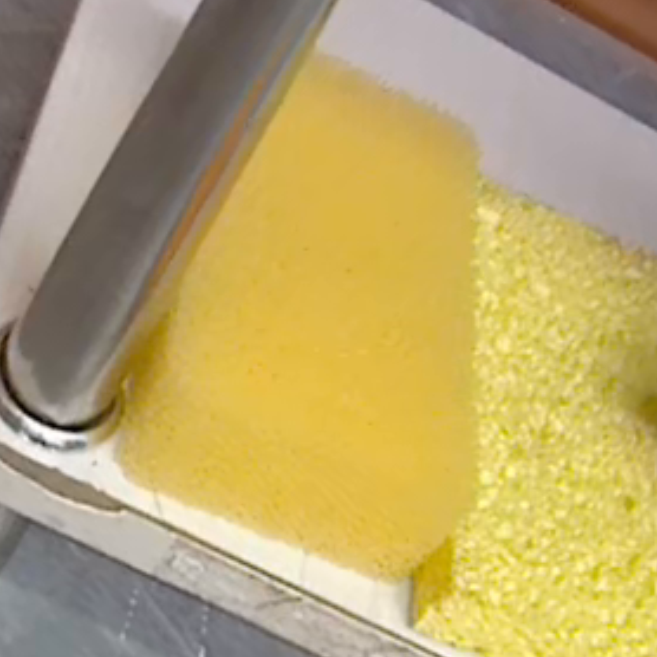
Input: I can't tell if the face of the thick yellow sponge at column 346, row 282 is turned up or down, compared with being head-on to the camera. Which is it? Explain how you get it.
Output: Normal (right, down, forward): x=0.50, y=-0.56, z=-0.66
Result: Up.
